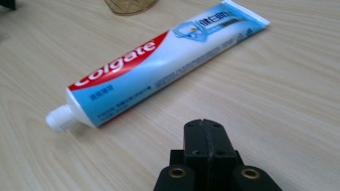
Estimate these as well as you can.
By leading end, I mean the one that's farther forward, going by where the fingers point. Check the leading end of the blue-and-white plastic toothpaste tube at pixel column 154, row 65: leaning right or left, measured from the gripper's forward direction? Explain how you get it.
Ends: right column 261, row 2; left column 51, row 127
Axis, left to right (right, down, forward): x=0.79, y=-0.52, z=0.32
Fingers: x=0.04, y=-0.20, z=0.98
Result: Right
